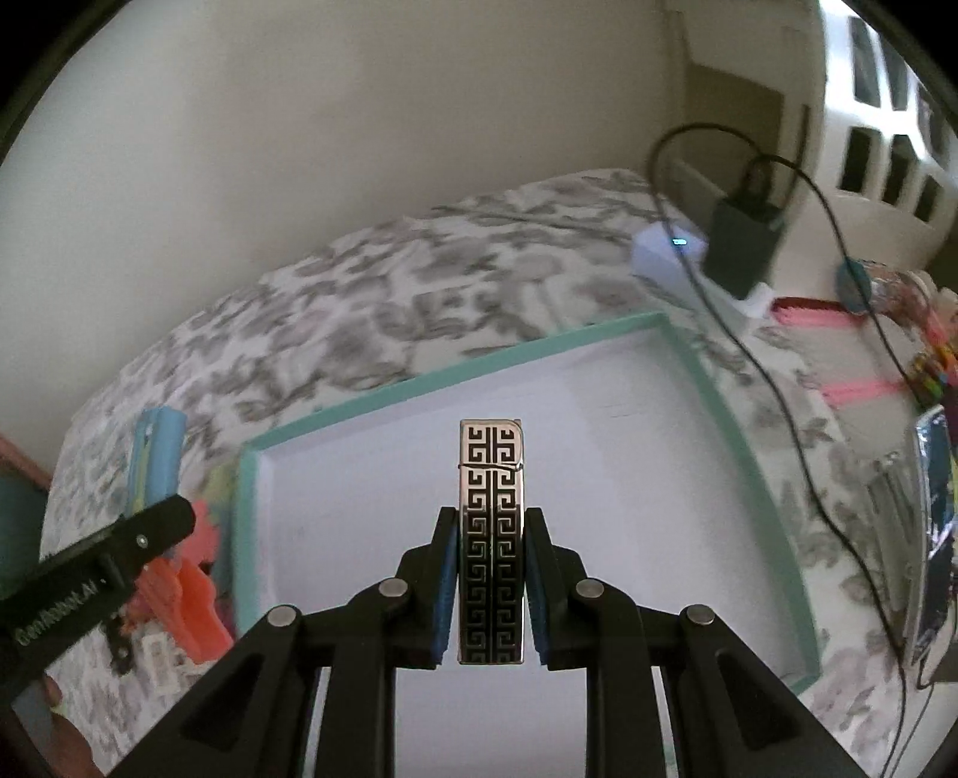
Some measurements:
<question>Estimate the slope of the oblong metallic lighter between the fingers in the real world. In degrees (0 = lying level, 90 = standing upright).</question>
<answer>14°</answer>
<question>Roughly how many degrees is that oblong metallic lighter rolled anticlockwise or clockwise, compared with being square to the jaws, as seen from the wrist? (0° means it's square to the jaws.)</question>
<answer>clockwise by 2°</answer>
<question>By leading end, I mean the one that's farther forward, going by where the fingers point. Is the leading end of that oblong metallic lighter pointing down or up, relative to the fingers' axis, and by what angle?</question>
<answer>up by 60°</answer>
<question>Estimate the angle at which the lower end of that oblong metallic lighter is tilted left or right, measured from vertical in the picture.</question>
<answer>left by 2°</answer>
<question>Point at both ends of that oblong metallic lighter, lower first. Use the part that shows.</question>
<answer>(488, 664) and (495, 419)</answer>
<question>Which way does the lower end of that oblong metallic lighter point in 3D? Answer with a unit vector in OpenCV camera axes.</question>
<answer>(-0.03, 0.94, -0.34)</answer>
